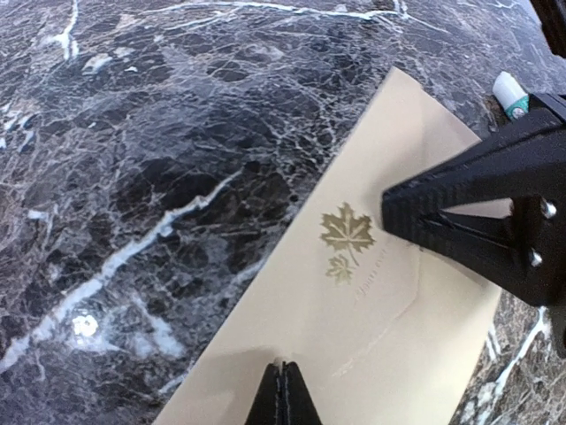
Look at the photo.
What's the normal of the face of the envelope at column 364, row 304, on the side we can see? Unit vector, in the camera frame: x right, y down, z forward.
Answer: x=0.19, y=-0.32, z=-0.93
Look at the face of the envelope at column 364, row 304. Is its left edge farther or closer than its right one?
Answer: Closer.
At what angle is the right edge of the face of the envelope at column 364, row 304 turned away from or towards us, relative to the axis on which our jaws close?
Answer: Away by 11°.
